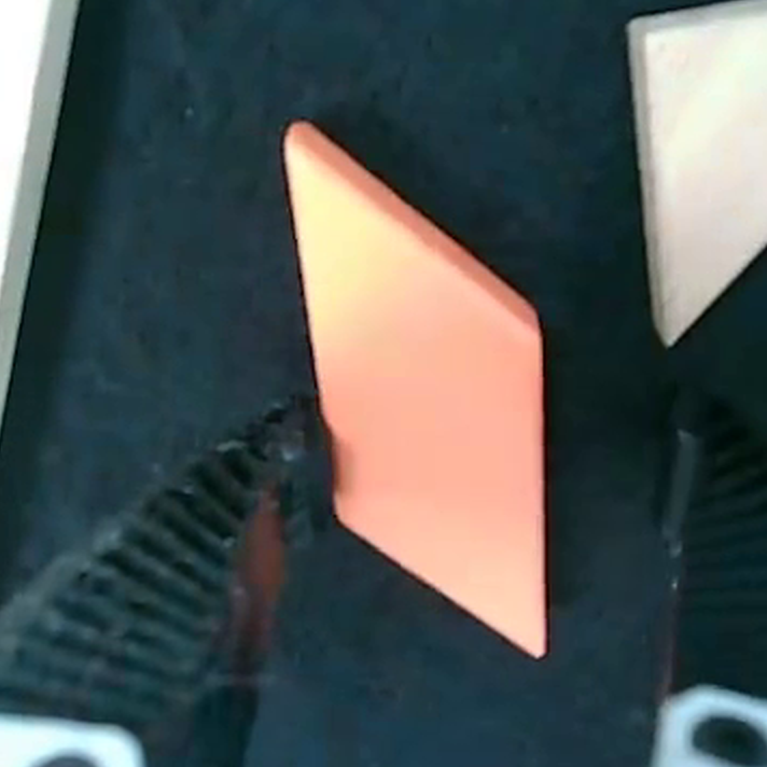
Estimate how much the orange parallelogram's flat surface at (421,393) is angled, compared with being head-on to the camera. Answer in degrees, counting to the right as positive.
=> -19
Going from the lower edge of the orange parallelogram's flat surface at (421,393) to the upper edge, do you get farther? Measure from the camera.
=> no
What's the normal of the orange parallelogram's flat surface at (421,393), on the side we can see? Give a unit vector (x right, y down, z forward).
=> (-0.30, 0.55, -0.78)
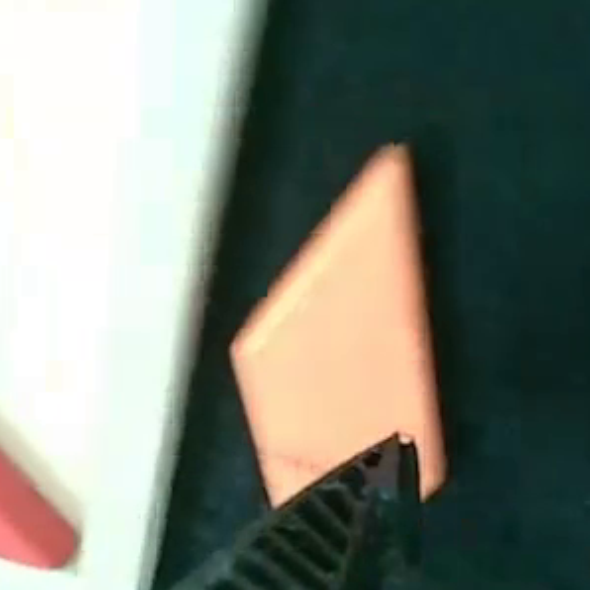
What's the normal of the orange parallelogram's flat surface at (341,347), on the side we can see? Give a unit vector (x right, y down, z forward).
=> (-0.23, 0.42, -0.88)
